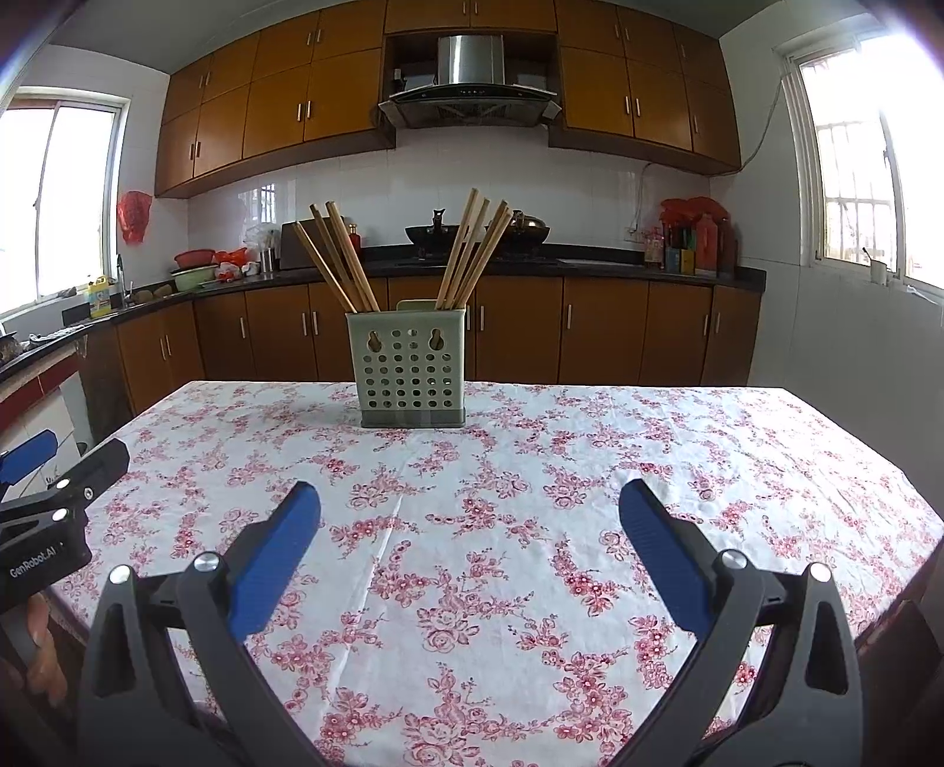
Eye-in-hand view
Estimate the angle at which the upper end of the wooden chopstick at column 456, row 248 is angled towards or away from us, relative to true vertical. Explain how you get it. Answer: Ends: upper column 475, row 188; lower column 438, row 309
Axis, lower to upper (right, down, forward): [0.28, -0.66, -0.70]
Up: [0.00, -0.93, -0.36]
Result: Towards by 27 deg
